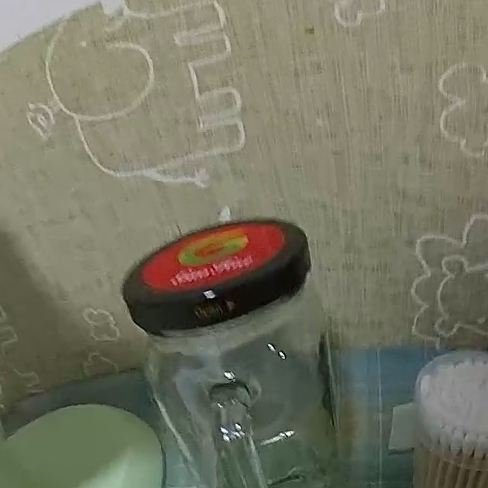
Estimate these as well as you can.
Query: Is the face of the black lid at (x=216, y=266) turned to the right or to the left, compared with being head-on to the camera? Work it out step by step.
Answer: Normal (right, down, forward): [-0.21, -0.89, -0.40]
Result: left
